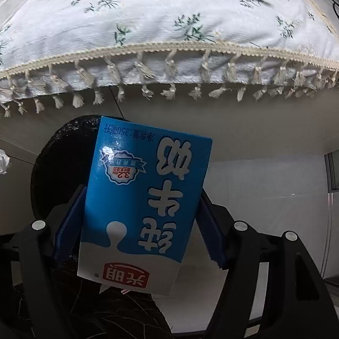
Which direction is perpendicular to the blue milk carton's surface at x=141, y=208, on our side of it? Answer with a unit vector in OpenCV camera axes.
x=0.10, y=0.08, z=-0.99
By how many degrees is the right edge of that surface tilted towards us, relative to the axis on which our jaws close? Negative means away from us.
3
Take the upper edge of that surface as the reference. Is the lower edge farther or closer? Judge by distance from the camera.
Farther
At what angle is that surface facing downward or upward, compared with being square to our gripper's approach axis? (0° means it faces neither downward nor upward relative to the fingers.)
Up by 19°
